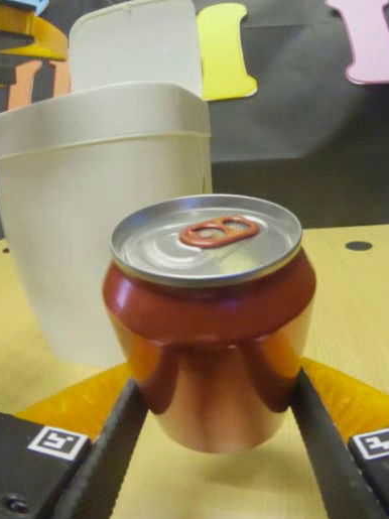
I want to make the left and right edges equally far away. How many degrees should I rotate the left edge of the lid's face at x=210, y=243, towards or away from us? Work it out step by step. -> Normal (right, down, forward): (-0.10, -0.79, -0.61)
Result: turn it towards us by 7°
